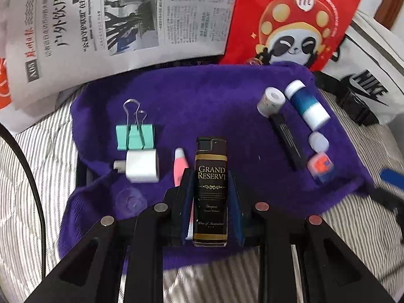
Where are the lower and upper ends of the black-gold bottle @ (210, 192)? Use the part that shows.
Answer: (210, 246) and (210, 137)
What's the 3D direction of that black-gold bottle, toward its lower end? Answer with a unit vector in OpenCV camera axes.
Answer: x=-0.02, y=0.95, z=-0.31
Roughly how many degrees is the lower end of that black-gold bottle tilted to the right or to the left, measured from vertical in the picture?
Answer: 0 deg
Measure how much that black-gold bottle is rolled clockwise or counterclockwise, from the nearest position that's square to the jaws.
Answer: 0 deg
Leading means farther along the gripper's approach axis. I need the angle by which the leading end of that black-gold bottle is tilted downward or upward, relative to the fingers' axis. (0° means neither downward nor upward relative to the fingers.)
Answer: 50 deg up
